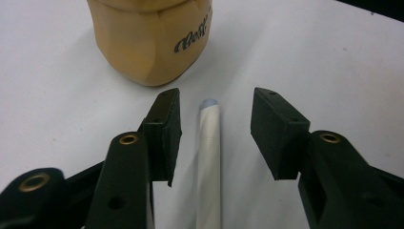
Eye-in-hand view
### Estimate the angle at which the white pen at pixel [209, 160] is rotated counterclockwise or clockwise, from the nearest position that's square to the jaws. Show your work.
Ends: upper [209, 99]; lower [208, 228]
Axis, lower to upper (right, down, forward): (0.02, -0.91, 0.41)
Fingers: (0.00, -0.30, 0.95)
Result: CW by 2°

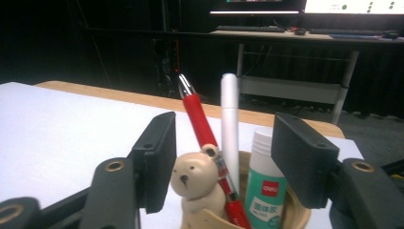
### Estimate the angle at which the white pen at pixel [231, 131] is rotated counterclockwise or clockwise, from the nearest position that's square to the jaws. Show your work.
Ends: upper [228, 73]; lower [233, 192]
Axis, lower to upper (right, down, forward): (0.00, -0.97, 0.25)
Fingers: (0.00, -0.31, 0.95)
Result: CCW by 1°

